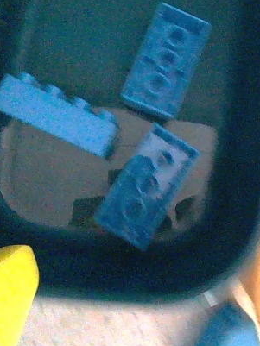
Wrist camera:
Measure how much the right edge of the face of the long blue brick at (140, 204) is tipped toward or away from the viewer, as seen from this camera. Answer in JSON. {"direction": "none", "degrees": 0}
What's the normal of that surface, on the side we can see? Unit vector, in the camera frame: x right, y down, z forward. x=-0.03, y=-0.15, z=-0.99
